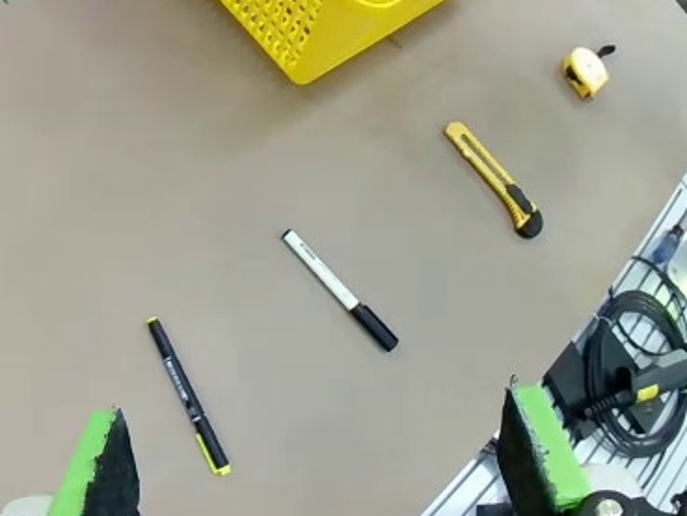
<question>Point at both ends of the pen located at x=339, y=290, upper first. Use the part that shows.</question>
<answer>x=284, y=232 and x=393, y=347</answer>
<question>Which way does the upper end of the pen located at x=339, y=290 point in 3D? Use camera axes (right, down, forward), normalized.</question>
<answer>x=-0.69, y=-0.72, z=0.02</answer>
